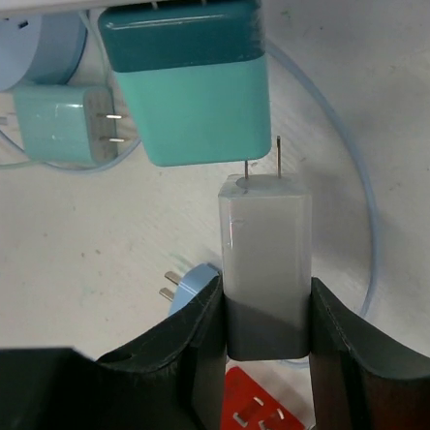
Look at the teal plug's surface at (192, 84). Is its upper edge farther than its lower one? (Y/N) N
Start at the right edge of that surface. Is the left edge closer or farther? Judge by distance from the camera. farther
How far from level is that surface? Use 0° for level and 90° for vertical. 30°
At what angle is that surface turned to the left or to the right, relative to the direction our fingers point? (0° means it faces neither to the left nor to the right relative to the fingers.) 0°
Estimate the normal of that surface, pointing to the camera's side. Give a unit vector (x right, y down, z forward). (-0.12, 0.58, -0.81)
